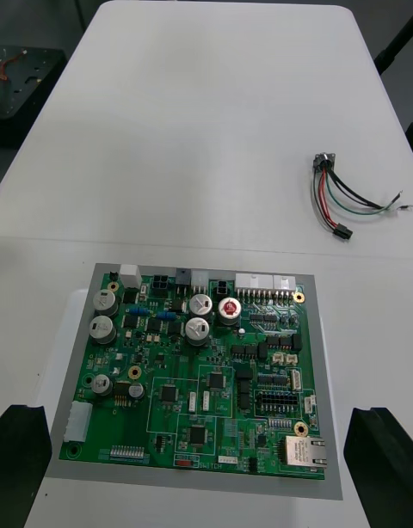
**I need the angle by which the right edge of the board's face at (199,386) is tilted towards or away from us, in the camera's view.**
towards by 1°

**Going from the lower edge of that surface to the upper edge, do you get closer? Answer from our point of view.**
nope

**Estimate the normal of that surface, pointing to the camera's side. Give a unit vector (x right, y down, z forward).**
x=0.00, y=-0.49, z=-0.87

